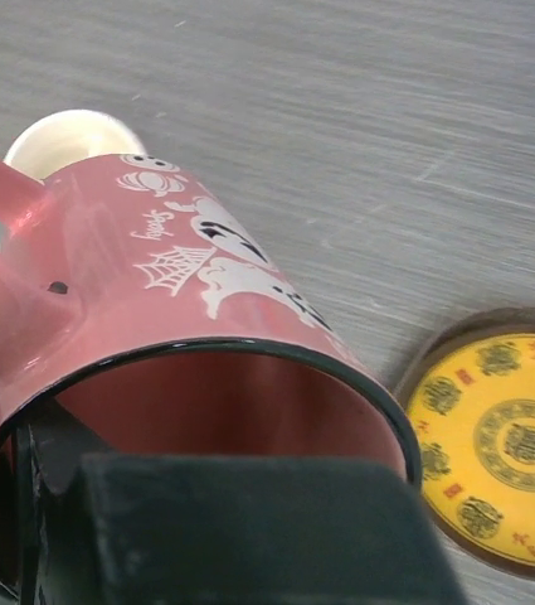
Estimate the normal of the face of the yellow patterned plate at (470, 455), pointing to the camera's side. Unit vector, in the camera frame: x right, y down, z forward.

(0.21, -0.13, -0.97)

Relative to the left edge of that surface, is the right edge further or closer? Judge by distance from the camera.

Further

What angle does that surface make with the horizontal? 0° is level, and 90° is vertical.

10 degrees

